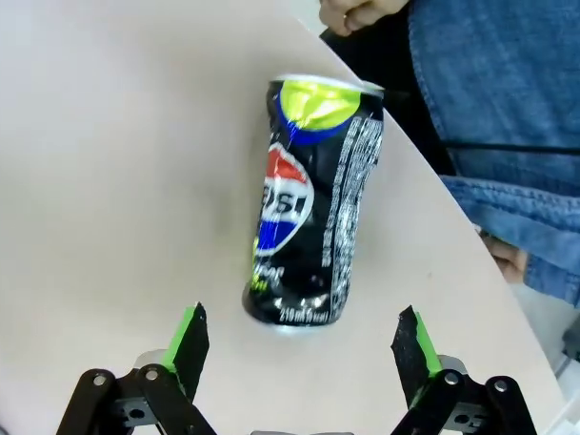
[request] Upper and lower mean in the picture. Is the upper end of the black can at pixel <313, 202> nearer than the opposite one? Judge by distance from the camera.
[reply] Yes.
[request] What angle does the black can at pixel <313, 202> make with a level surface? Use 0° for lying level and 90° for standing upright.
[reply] 0°.
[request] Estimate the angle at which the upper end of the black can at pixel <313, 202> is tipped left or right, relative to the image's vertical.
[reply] 9° right.
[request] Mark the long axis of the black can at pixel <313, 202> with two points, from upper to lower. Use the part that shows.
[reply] <332, 76> and <291, 328>
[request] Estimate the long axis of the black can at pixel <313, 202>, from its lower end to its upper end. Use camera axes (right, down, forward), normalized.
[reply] x=0.14, y=-0.96, z=-0.25
